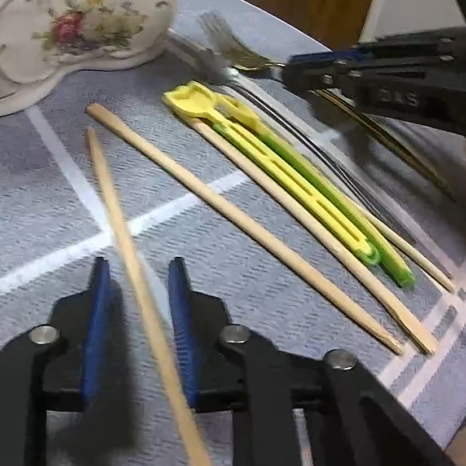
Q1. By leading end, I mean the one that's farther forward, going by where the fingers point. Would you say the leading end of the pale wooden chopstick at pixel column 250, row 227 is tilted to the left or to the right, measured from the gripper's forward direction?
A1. left

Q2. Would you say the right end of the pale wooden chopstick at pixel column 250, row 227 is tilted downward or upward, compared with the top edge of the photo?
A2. down

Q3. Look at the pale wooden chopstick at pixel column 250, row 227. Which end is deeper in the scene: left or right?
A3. left

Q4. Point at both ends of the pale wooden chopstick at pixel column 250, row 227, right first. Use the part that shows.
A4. column 402, row 352 and column 88, row 106

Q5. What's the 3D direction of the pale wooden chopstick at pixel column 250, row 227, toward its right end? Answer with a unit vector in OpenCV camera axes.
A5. [0.77, 0.61, -0.18]

